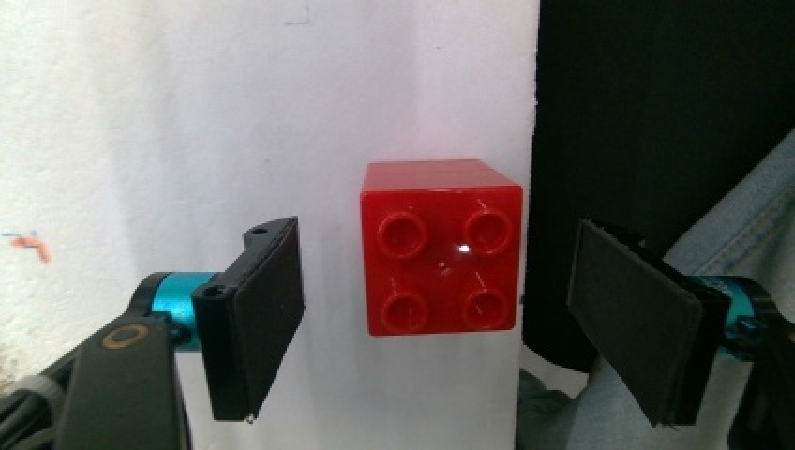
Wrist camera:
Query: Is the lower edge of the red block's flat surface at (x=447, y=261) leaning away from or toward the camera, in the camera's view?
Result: away
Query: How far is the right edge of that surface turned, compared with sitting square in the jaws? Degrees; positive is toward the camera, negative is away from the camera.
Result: -1
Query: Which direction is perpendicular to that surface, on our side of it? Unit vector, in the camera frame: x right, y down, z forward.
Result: (0.01, 0.26, -0.96)
